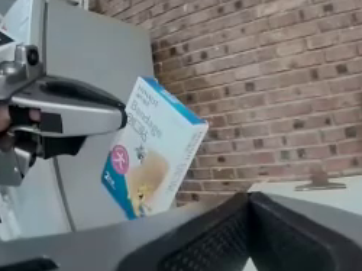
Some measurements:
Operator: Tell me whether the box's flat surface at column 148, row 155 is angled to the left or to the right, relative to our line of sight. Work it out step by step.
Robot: Normal (right, down, forward): [-0.64, 0.04, -0.77]
Result: left
